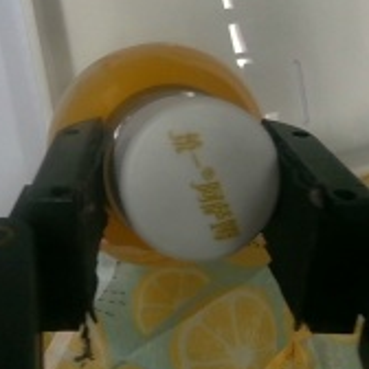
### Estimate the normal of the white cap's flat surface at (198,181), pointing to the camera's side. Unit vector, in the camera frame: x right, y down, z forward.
(0.16, 0.08, -0.98)

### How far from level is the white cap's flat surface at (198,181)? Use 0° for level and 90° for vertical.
6°

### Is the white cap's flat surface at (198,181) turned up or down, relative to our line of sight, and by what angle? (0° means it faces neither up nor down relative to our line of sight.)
Down by 4°

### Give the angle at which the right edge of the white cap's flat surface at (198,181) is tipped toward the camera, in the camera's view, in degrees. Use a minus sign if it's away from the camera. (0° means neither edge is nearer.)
-11

